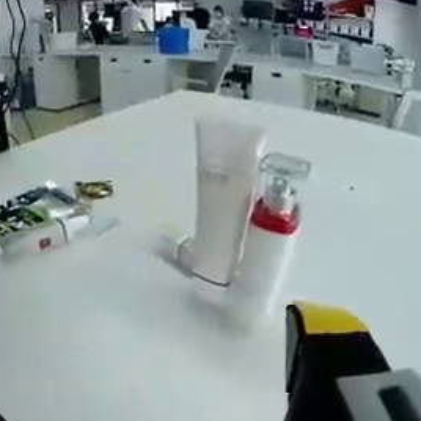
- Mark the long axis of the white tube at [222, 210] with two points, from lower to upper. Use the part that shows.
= [208, 300] and [232, 120]
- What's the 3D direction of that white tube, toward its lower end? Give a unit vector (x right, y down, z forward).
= (-0.09, 0.86, 0.50)
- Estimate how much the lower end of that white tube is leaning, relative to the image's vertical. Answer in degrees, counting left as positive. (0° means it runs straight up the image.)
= 8
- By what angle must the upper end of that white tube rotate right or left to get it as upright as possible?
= 0 deg.
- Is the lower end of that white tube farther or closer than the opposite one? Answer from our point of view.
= Farther.
